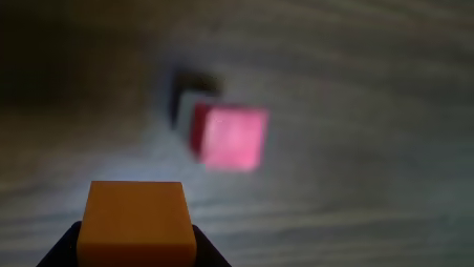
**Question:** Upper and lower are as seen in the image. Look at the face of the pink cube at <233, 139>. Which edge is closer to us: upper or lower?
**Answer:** the upper edge

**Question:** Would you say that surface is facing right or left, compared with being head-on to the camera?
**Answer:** right

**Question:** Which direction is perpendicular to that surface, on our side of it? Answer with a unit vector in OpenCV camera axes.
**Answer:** [0.29, 0.35, -0.89]

